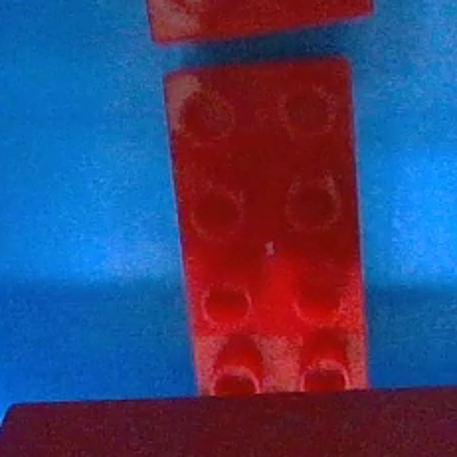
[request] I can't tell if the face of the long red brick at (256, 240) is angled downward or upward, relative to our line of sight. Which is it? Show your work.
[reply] Normal (right, down, forward): x=-0.09, y=0.26, z=-0.96
Result: down
